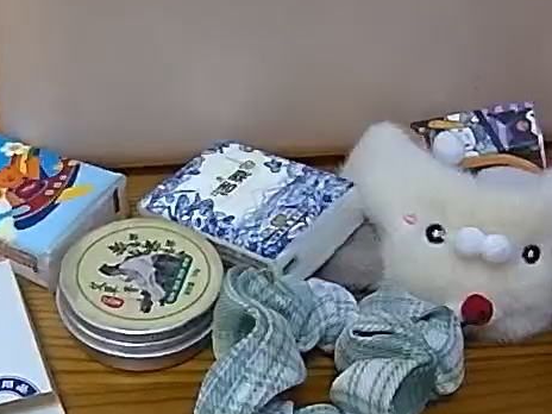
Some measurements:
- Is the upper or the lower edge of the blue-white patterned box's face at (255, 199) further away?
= upper
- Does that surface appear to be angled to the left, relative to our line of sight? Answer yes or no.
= yes
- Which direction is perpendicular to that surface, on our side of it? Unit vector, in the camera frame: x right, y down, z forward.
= [-0.16, -0.76, -0.63]
